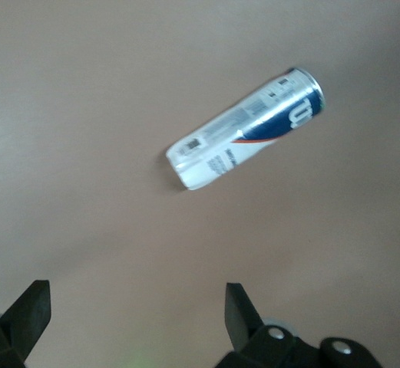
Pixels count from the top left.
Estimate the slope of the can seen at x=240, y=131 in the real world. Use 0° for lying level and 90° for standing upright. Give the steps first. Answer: Ends: right x=316, y=82; left x=175, y=173
Axis, left to right (right, down, forward): (0.84, -0.54, 0.01)
Up: (0.17, 0.28, -0.94)
Result: 1°
